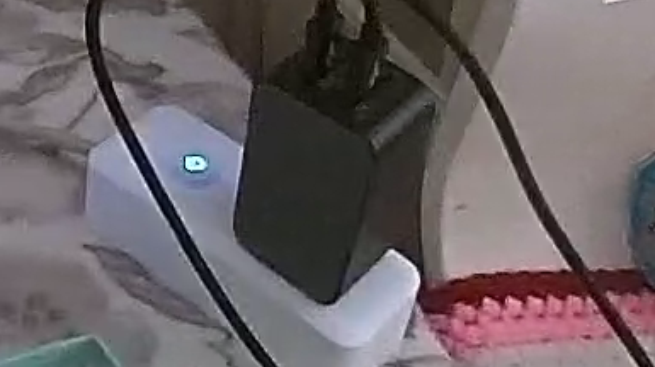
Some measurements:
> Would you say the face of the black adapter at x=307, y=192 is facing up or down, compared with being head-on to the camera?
down
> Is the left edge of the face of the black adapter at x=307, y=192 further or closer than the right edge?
further
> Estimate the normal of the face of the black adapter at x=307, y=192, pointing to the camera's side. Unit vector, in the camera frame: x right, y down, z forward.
x=-0.52, y=0.49, z=-0.70
